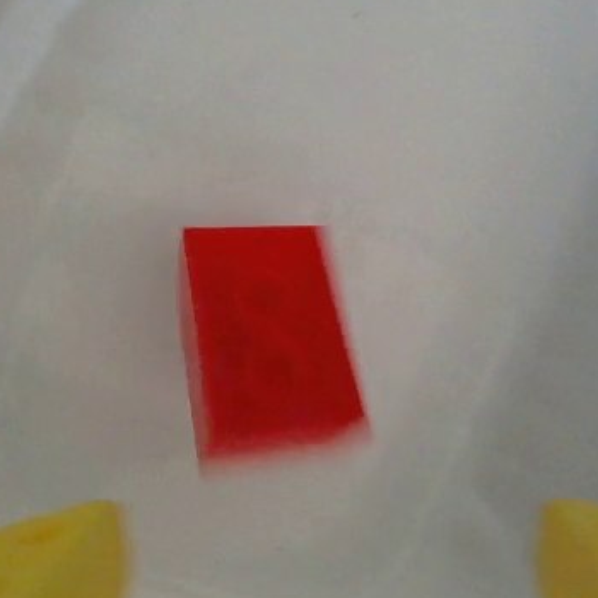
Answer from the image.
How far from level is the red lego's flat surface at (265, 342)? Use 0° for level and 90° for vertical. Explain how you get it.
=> Normal (right, down, forward): x=0.20, y=-0.28, z=-0.94
Up: x=0.25, y=0.09, z=-0.97
Result: 22 degrees
